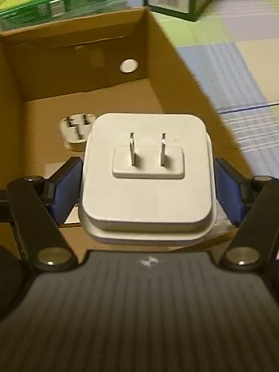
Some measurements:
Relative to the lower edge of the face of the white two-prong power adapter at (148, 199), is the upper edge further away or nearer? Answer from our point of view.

further away

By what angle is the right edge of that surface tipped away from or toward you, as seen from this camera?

0°

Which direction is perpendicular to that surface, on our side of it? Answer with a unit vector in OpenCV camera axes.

(-0.03, -0.45, -0.89)

